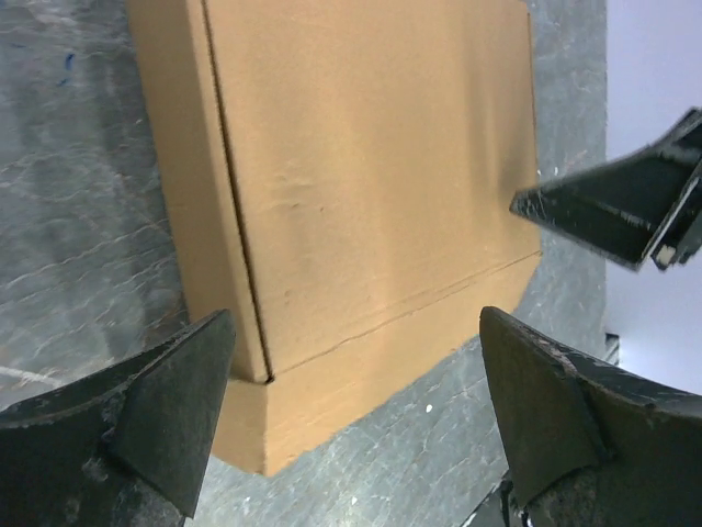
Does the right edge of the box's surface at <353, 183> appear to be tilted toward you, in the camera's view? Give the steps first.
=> Normal (right, down, forward): [0.67, 0.07, -0.74]
Result: Nope
